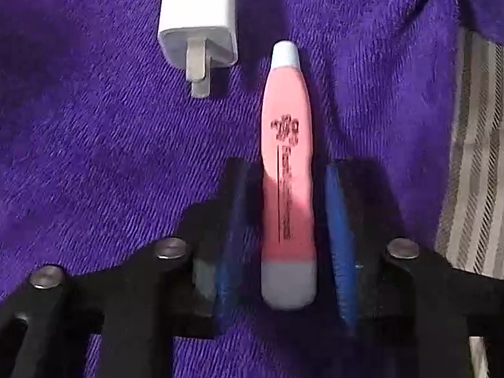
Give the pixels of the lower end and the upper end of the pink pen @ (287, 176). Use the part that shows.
(289, 310) and (285, 41)

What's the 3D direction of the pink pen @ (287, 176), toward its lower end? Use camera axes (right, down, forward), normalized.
[-0.02, 0.97, -0.22]

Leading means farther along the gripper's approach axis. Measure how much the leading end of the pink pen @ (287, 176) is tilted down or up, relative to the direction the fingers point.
45 degrees up

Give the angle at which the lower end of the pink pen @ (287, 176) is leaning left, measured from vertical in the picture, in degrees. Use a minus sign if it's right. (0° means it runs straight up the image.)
-1

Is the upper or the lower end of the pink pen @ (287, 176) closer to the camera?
Lower

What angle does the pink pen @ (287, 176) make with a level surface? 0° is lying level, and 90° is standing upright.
1 degree

